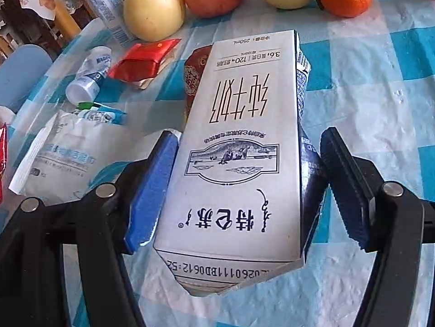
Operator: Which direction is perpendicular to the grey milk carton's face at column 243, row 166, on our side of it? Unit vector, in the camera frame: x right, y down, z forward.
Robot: (-0.32, -0.50, -0.81)
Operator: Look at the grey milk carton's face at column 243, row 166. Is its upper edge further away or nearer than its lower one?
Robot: Further away.
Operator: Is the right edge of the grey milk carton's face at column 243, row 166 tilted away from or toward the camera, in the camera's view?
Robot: Toward the camera.
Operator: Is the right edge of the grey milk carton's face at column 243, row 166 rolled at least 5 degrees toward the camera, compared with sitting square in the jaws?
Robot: Yes.
